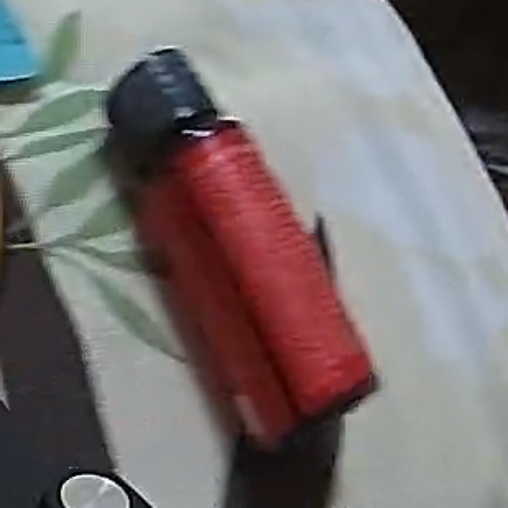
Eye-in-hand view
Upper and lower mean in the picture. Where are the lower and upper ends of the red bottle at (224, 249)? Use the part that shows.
(297, 438) and (133, 65)
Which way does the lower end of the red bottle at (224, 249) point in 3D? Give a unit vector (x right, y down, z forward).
[0.46, 0.86, -0.22]
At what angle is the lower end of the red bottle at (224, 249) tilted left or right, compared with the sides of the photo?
Right by 24 deg.
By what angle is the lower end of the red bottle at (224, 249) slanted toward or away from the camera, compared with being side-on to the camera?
Toward the camera by 15 deg.
